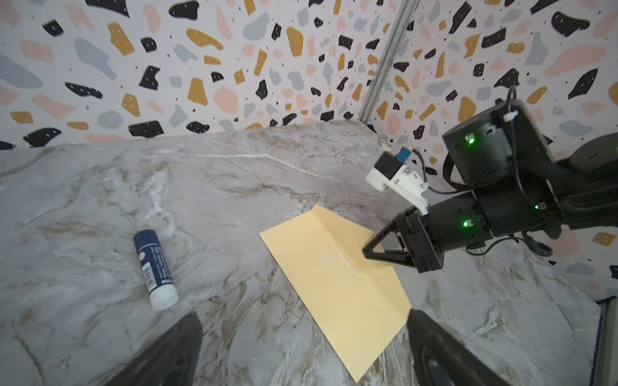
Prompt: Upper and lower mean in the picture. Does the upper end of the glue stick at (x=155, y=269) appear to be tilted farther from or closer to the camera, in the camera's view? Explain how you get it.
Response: Ends: upper (x=143, y=230); lower (x=166, y=308)
Axis, lower to upper (right, down, forward): [-0.59, -0.64, 0.49]
Result: Farther from the camera

